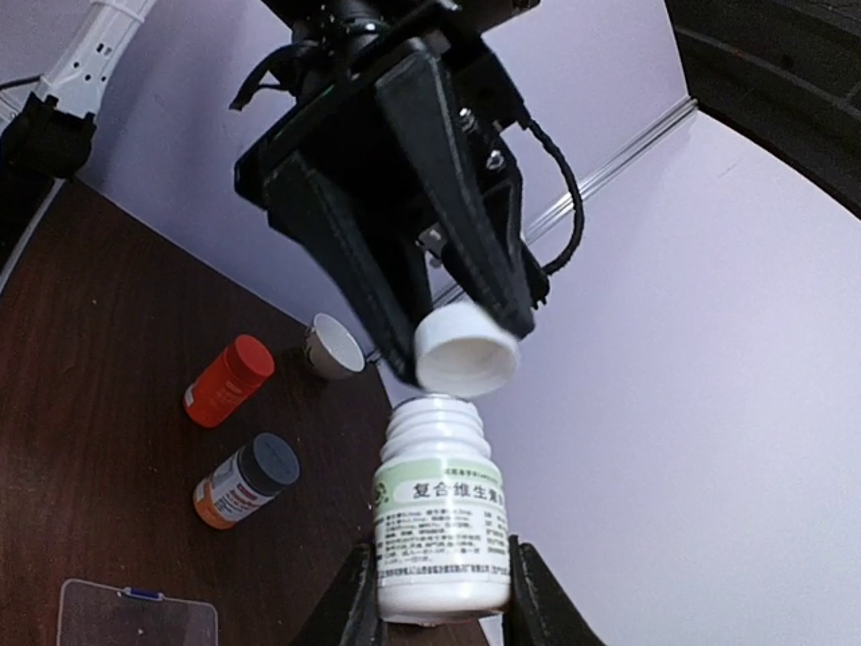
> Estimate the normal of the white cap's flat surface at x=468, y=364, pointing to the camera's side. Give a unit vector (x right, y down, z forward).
x=0.05, y=0.69, z=-0.72
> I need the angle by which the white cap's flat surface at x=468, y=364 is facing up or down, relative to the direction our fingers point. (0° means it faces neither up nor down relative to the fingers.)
Down by 20 deg
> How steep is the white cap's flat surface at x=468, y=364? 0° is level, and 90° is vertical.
77 deg
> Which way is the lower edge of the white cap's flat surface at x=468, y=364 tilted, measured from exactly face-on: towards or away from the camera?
Away
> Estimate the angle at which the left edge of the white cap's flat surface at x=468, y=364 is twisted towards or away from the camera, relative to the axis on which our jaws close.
Towards by 3 deg
